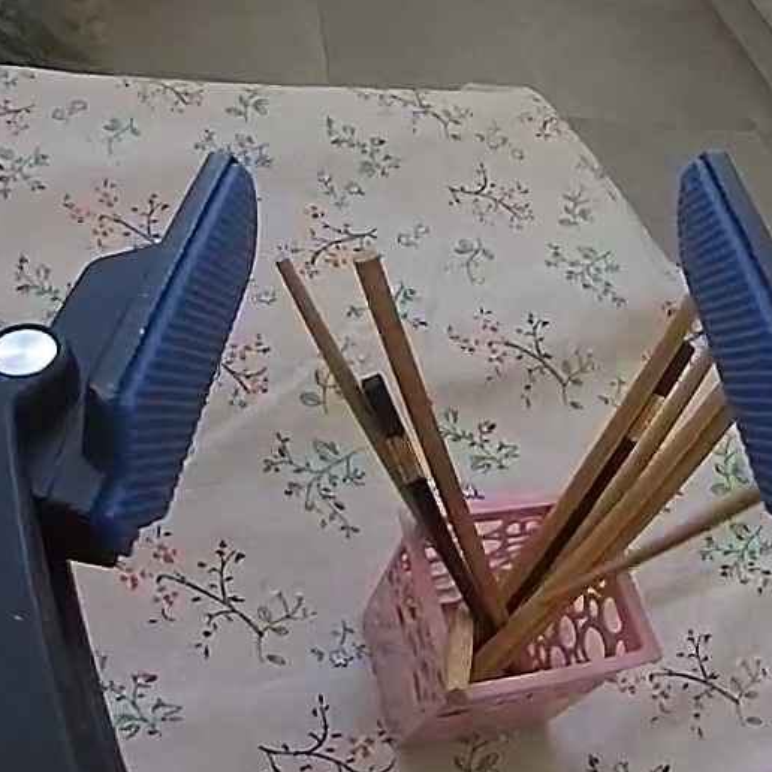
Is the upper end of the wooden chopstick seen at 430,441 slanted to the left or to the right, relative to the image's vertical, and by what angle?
20° left
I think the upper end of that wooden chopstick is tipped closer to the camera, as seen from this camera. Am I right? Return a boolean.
True
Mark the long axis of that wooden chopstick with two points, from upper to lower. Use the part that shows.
364,251 and 502,627
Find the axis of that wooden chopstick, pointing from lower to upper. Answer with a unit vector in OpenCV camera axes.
(-0.28, -0.83, -0.49)
